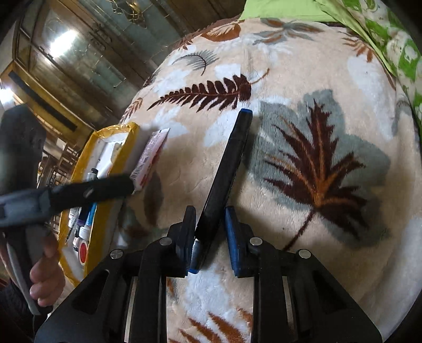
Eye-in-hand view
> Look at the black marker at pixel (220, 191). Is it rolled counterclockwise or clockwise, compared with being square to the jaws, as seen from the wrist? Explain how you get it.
Ends: upper (247, 108); lower (191, 272)
Axis, lower to upper (right, down, forward): (0.33, -0.91, 0.24)
Fingers: (-0.01, -0.25, 0.97)
Result: clockwise
